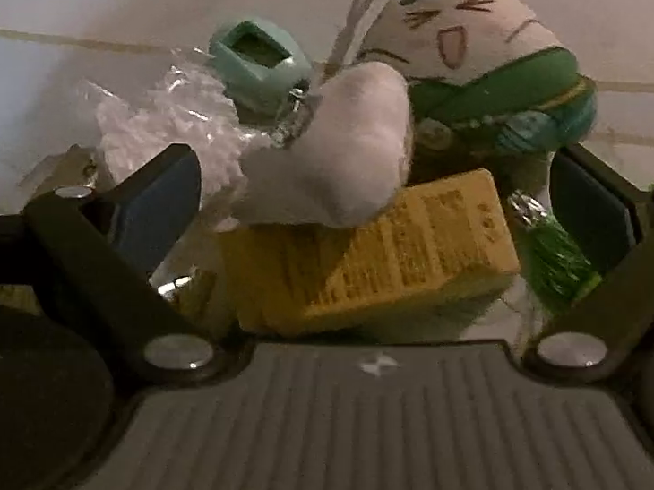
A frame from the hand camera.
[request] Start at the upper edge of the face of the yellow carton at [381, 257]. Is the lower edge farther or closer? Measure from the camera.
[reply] Closer
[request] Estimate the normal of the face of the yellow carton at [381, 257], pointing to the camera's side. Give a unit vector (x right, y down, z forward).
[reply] x=-0.13, y=-0.20, z=-0.97
